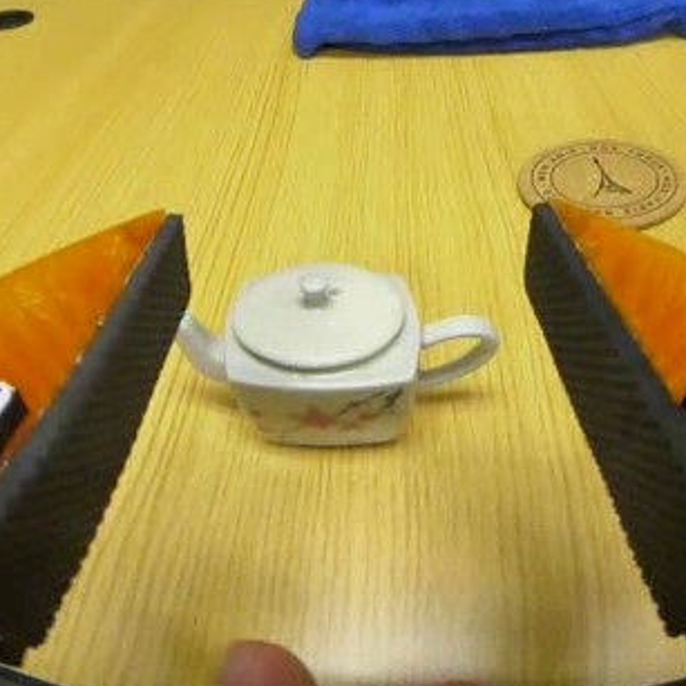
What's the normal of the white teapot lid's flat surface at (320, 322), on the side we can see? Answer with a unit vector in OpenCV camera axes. (-0.08, -0.50, -0.86)
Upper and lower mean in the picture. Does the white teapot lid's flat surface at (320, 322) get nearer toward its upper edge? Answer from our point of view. Nope
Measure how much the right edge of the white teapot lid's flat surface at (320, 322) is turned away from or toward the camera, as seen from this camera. Toward the camera by 7°
